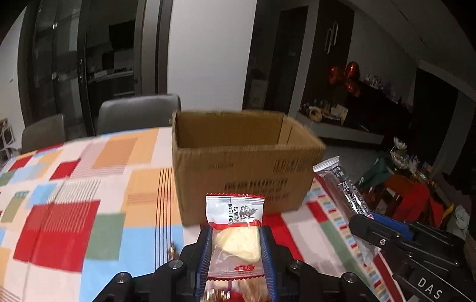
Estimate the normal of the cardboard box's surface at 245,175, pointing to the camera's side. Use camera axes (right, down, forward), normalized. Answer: x=0.26, y=0.53, z=-0.81
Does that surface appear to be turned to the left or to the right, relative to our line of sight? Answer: right
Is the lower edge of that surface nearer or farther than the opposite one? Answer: farther
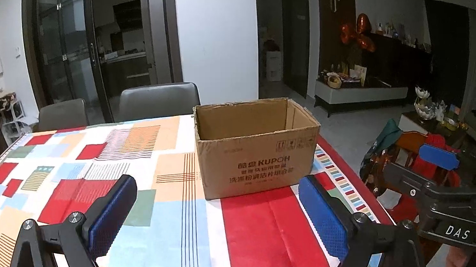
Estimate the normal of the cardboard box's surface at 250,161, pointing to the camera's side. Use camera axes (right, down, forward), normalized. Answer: x=0.21, y=0.53, z=-0.82
